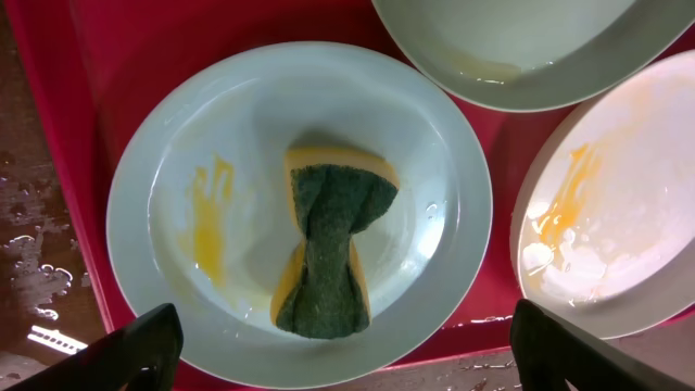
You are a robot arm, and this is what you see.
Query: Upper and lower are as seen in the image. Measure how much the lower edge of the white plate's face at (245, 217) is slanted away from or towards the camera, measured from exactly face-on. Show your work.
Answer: Normal (right, down, forward): [0.18, 0.36, -0.91]
Result: 25 deg away.
